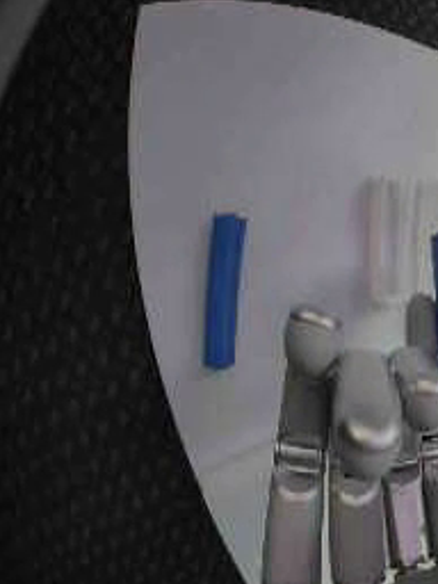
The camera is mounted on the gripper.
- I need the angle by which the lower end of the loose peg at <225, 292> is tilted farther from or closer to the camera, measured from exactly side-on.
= Farther by 11 deg.
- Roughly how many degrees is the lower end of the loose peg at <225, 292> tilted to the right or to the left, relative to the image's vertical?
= Left by 5 deg.
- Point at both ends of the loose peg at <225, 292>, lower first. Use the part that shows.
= <221, 370> and <234, 213>
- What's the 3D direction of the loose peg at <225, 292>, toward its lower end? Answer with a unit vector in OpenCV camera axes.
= x=-0.08, y=0.98, z=0.18
